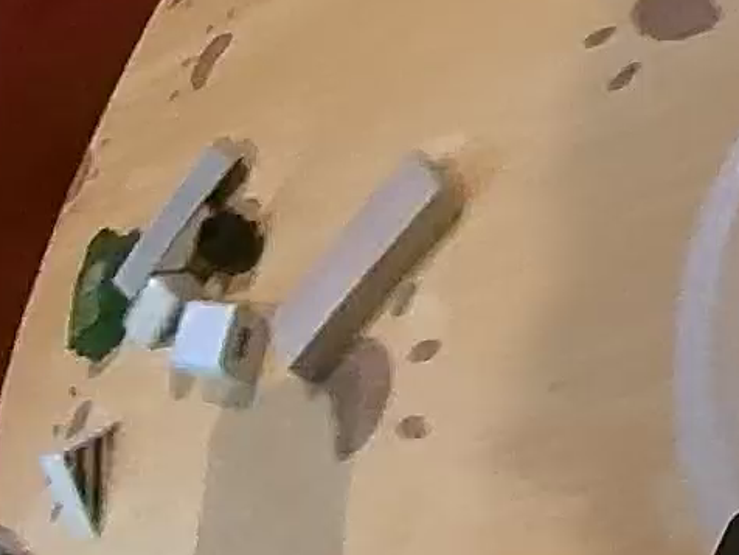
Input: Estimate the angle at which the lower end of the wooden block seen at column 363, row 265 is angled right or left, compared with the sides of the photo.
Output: 39 degrees left
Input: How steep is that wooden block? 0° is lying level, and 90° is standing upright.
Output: 1 degree
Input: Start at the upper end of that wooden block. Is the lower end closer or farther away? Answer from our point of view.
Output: farther away
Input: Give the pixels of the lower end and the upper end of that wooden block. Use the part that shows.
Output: column 287, row 364 and column 443, row 169
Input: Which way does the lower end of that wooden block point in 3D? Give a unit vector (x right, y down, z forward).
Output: [-0.65, 0.73, 0.23]
